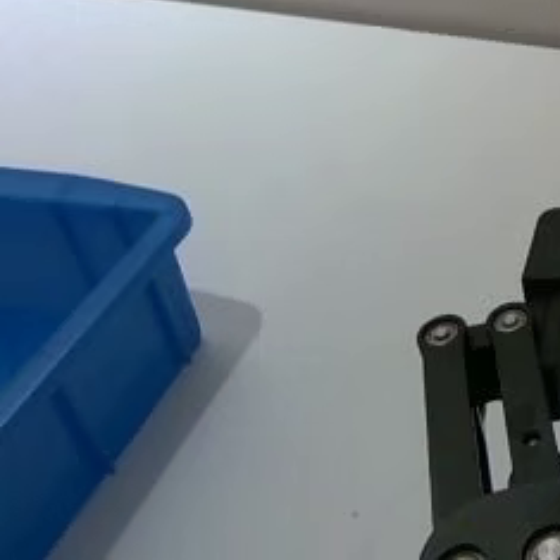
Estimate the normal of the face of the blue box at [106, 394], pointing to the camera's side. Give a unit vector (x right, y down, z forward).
(0.90, 0.21, -0.39)
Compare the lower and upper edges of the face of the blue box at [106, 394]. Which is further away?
Lower
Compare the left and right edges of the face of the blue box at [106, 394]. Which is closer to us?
Left
